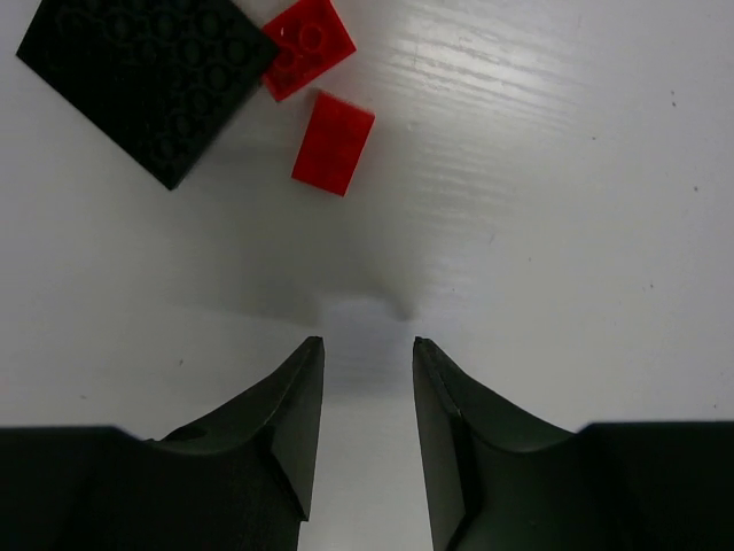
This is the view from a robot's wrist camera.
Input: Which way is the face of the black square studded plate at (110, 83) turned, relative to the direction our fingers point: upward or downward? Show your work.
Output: Normal (right, down, forward): [-0.02, 0.44, -0.90]
Fingers: [0.00, -0.75, 0.67]
Result: Upward
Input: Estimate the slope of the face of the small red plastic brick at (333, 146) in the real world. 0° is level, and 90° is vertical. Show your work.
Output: Normal (right, down, forward): [0.03, 0.47, -0.88]
Up: [0.05, 0.47, -0.88]
Result: 2 degrees
